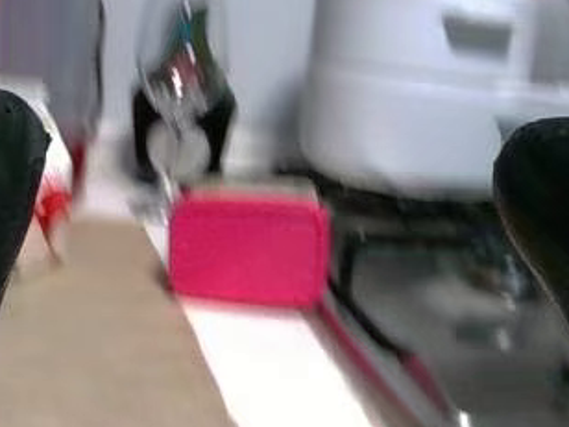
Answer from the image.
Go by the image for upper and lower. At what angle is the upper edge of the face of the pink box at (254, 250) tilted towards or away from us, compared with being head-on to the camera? towards us by 18 degrees
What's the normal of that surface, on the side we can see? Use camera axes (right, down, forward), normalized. x=0.02, y=0.26, z=-0.97
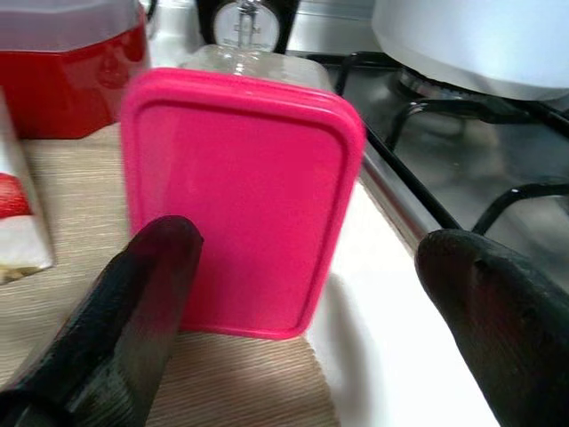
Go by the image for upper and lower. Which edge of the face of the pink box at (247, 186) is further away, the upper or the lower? the lower edge
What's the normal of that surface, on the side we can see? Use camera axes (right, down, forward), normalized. x=0.02, y=0.53, z=-0.85
